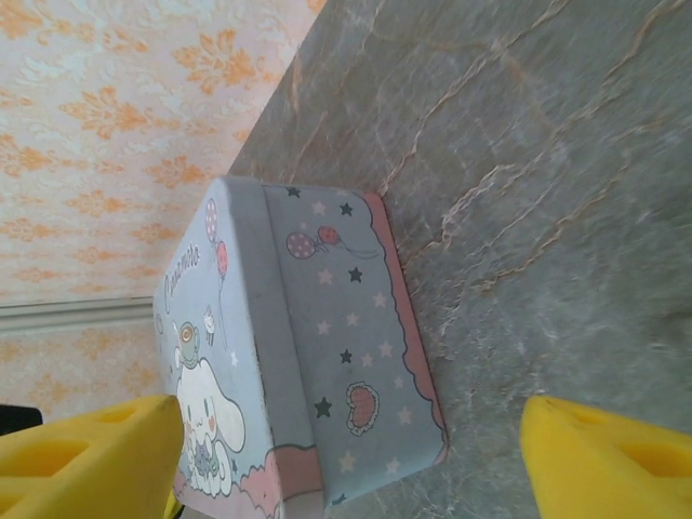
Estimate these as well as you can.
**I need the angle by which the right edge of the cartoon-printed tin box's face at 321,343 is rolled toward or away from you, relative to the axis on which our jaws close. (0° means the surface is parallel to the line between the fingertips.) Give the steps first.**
Normal (right, down, forward): [0.53, -0.36, -0.77]
Line between the fingertips: [1.00, 0.00, -0.01]
Result: 32° away.

